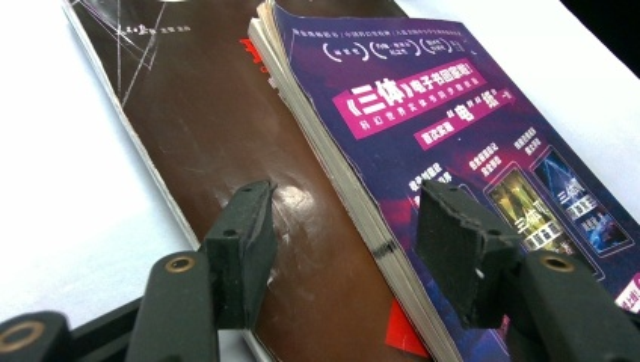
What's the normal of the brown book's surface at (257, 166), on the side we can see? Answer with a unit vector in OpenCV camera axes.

(0.37, -0.47, -0.80)

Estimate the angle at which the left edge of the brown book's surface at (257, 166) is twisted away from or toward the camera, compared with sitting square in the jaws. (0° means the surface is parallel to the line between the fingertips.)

22 degrees toward

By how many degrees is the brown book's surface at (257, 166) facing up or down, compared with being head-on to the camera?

31 degrees up

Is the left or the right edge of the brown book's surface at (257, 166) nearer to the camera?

Left

